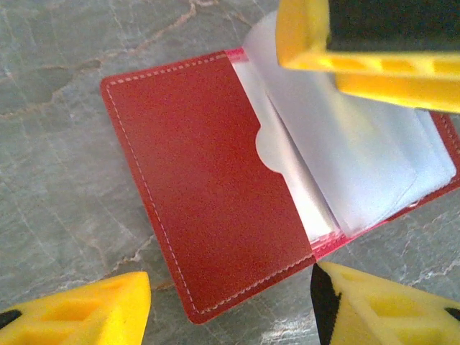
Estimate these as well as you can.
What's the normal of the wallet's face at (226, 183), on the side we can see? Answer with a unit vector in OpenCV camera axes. x=0.14, y=-0.14, z=-0.98
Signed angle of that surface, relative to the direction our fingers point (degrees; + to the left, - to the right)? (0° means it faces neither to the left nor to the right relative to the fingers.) -11
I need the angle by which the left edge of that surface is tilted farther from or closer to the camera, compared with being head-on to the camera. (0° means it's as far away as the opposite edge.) 8° closer to the camera
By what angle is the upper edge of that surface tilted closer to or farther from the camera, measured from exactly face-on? 6° farther from the camera
